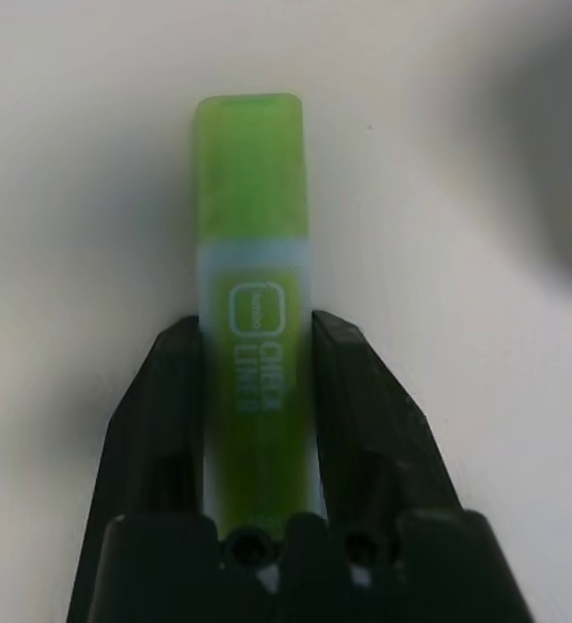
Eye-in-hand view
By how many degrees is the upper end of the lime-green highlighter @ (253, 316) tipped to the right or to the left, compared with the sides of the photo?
1° left
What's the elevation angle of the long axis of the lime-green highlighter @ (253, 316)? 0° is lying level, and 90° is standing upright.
0°
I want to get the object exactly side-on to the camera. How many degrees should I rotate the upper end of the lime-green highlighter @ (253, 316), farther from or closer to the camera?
turn it 7° closer to the camera
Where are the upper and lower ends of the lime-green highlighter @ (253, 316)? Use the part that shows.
(247, 96) and (259, 537)
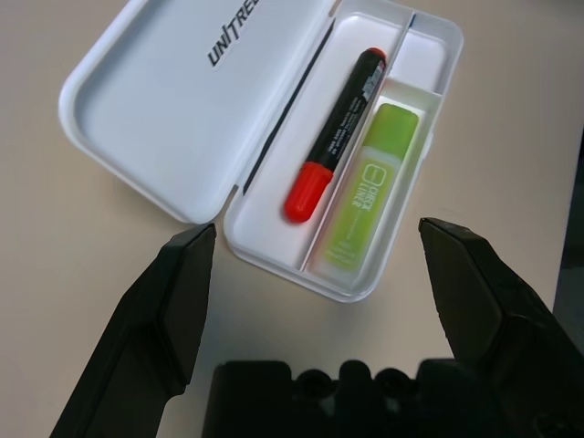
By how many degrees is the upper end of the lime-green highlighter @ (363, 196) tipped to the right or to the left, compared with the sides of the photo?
22° right
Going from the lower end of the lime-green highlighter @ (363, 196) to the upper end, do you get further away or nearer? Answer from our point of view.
further away
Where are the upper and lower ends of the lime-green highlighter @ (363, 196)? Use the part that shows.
(399, 106) and (328, 280)
